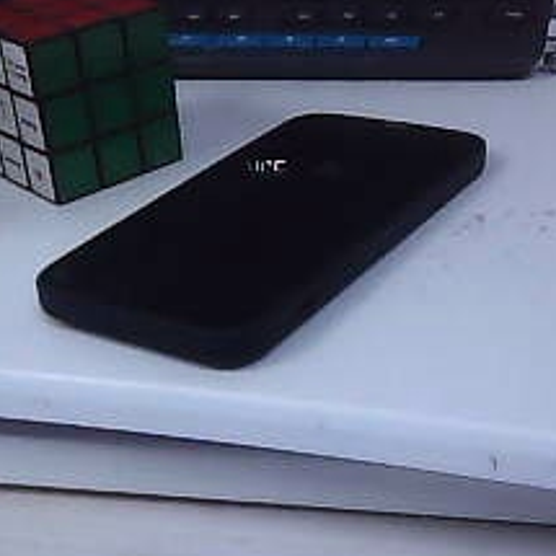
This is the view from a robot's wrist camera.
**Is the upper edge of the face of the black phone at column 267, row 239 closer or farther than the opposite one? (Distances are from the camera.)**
farther

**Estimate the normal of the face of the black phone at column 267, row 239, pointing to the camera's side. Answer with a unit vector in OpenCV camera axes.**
[-0.06, -0.88, -0.46]

